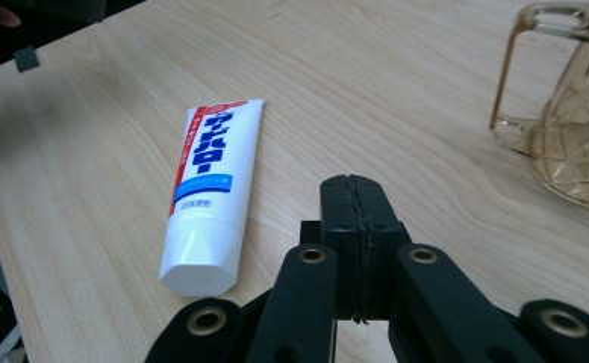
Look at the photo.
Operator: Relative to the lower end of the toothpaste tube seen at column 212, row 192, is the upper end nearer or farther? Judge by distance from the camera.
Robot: farther
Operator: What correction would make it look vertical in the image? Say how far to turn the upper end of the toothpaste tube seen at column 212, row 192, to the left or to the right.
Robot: turn it 9° left
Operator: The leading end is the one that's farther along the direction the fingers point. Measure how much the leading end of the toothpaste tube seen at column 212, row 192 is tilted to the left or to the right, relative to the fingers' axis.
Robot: 6° left
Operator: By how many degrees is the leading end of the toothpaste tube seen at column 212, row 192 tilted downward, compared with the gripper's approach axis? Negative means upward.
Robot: -33
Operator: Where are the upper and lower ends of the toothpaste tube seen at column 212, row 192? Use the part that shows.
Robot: column 227, row 92 and column 196, row 296
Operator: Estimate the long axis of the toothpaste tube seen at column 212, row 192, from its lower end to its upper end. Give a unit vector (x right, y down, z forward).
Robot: (-0.04, -0.77, 0.64)
